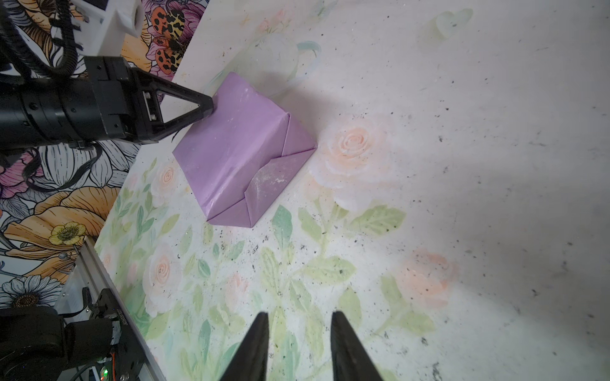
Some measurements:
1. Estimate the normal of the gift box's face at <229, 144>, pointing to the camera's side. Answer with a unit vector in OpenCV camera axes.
x=-0.43, y=-0.33, z=-0.84
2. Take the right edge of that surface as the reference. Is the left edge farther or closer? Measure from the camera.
farther
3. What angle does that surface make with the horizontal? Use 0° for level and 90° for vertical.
2°
